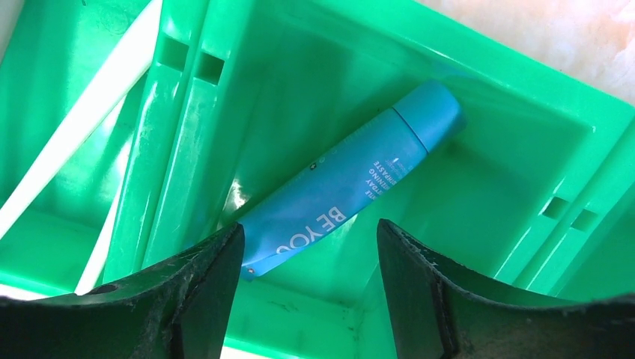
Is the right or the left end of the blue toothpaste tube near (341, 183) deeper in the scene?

left

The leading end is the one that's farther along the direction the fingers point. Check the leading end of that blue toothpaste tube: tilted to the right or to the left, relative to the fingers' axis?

right

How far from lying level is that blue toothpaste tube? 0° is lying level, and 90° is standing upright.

1 degree

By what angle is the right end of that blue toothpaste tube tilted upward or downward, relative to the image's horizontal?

38 degrees up

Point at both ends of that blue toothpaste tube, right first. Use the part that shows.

(454, 97) and (234, 266)

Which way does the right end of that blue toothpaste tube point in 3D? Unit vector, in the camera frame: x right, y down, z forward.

(0.77, -0.61, -0.21)

